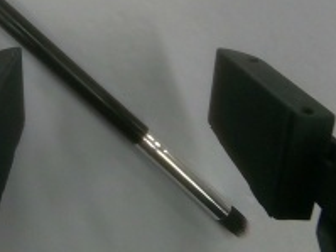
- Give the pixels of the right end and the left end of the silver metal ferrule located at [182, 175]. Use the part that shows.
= [226, 216] and [142, 138]
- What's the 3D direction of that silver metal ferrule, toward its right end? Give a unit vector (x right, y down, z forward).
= (0.68, 0.64, 0.35)
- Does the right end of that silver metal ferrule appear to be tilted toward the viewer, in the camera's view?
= Nope.
